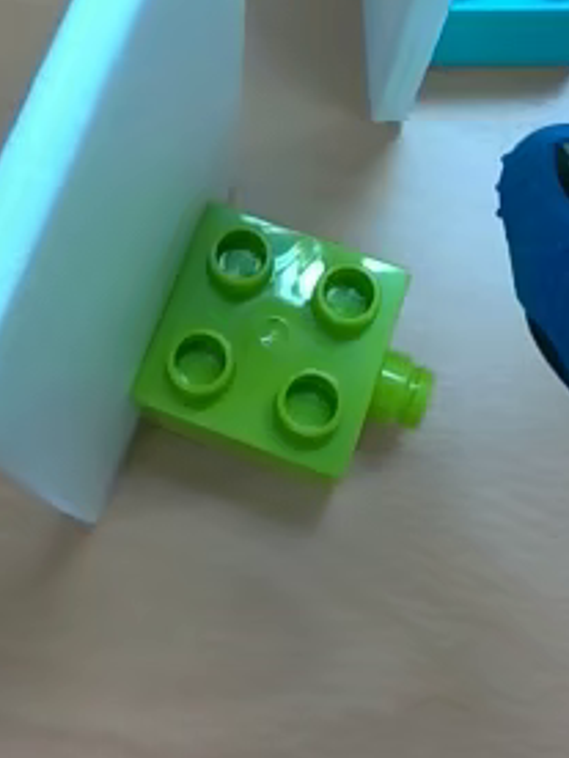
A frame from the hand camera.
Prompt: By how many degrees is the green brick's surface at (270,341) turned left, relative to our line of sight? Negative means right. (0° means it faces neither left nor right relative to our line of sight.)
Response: -6

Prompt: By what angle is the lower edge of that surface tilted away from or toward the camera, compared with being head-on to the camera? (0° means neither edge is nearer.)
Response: 8° toward

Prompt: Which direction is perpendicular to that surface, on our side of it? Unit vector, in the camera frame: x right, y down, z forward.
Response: x=0.12, y=-0.11, z=-0.99

